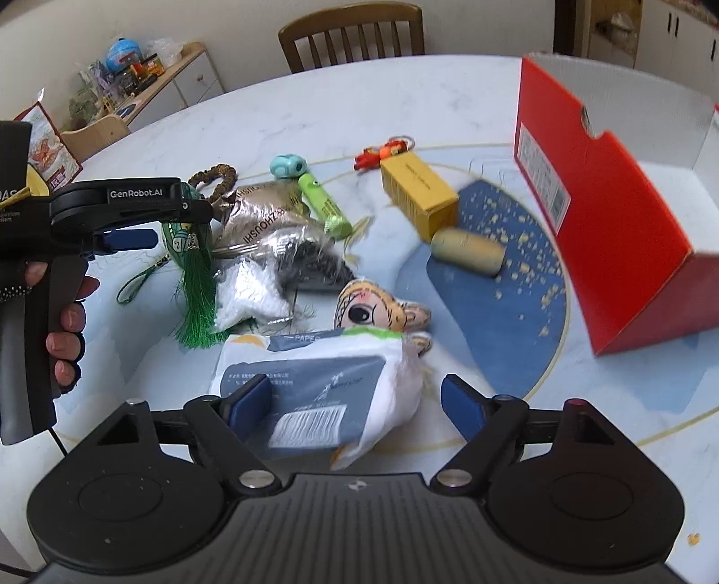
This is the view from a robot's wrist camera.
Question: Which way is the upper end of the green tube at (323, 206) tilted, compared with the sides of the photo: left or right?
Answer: left

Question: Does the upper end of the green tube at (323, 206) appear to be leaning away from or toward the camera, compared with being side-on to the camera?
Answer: away from the camera

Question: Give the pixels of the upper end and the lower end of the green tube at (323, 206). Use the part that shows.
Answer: (302, 175) and (345, 238)

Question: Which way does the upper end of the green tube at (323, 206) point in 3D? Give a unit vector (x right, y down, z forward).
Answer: x=-0.45, y=-0.72, z=0.53

